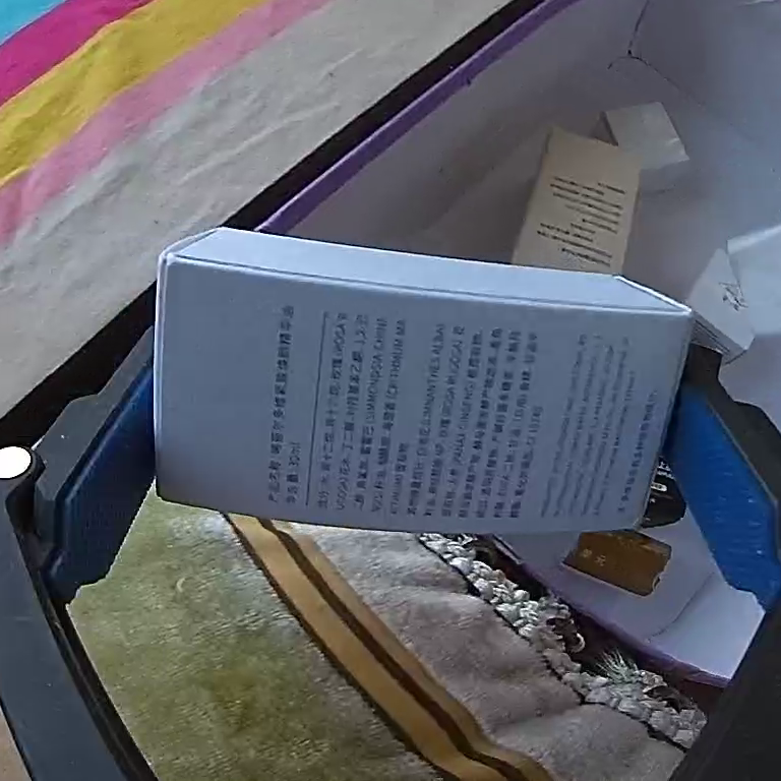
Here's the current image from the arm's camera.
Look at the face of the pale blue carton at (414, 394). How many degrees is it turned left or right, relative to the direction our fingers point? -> Right by 4°.
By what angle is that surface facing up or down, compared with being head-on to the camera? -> Down by 20°.
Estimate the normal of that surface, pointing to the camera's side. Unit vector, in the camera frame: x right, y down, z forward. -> x=0.05, y=0.34, z=-0.94
